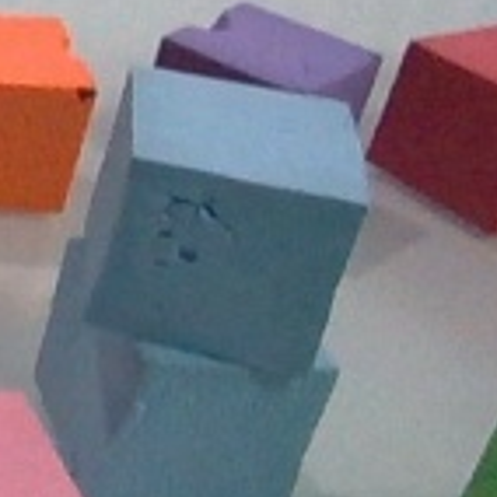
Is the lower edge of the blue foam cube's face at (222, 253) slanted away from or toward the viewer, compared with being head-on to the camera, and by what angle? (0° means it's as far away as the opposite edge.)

31° away

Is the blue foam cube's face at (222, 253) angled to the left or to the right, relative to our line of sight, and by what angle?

1° left

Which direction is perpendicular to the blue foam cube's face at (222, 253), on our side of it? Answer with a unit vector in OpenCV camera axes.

(-0.01, 0.51, -0.86)

